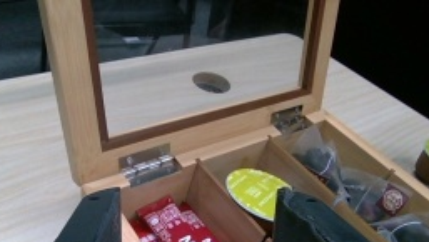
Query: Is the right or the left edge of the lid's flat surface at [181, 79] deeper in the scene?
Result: right
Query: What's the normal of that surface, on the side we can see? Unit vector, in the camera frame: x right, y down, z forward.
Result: (0.67, 0.11, -0.73)
